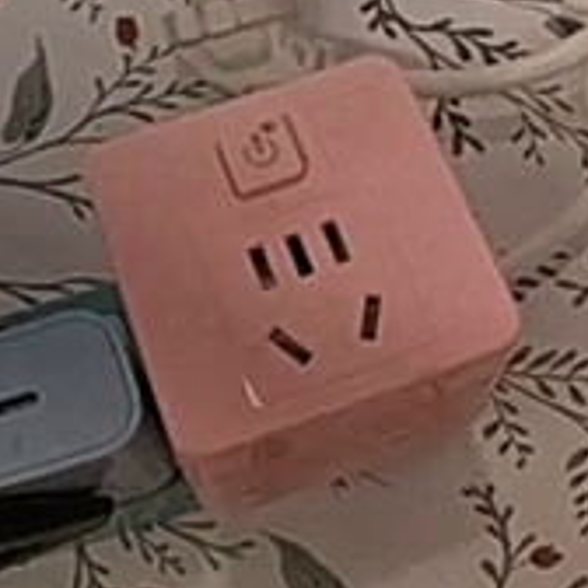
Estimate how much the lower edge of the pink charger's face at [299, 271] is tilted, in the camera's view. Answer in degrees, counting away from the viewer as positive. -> -17
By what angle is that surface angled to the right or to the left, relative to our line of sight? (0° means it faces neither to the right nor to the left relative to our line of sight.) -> Left by 1 degree.
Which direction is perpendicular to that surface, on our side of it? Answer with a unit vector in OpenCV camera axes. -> (-0.02, -0.27, -0.96)
